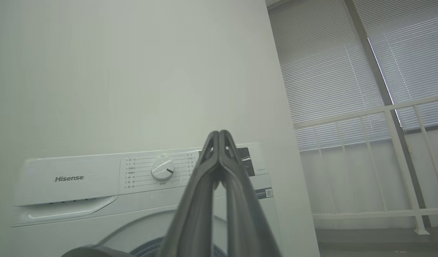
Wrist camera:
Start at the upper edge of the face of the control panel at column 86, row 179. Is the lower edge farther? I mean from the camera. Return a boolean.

False

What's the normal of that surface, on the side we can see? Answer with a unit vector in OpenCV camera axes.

(0.28, -0.37, -0.88)

